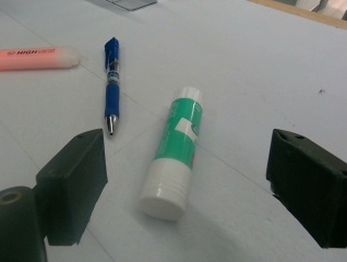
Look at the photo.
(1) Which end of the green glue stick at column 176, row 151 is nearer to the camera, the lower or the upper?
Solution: The lower end.
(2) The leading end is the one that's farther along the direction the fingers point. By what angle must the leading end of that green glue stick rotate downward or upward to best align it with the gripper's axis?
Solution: Turn it downward by 30°.
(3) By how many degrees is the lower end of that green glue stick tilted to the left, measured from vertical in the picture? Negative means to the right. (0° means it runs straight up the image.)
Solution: 15
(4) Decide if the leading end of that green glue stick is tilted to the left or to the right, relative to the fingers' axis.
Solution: To the right.
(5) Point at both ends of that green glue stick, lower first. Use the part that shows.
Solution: column 158, row 218 and column 193, row 87
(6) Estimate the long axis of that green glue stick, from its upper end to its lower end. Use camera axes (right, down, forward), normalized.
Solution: [-0.21, 0.71, -0.67]
